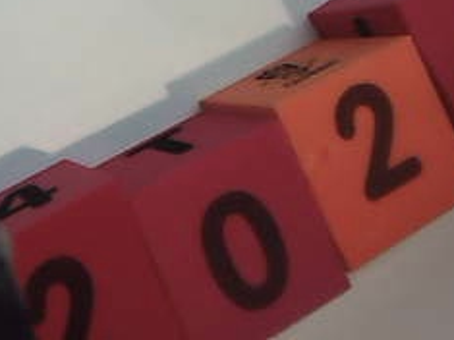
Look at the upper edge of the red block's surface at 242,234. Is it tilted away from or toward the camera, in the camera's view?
Toward.
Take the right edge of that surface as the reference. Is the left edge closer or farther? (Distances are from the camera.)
Closer.
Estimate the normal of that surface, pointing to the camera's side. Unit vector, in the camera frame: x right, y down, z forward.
[0.44, 0.11, -0.89]
